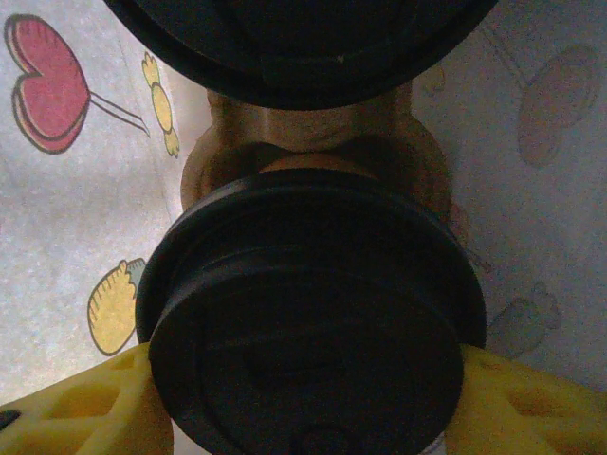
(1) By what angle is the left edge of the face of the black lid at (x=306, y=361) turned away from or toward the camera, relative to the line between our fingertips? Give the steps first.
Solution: Normal (right, down, forward): (-0.04, 0.40, -0.91)
Line between the fingertips: (1.00, -0.01, -0.01)
Result: away by 2 deg
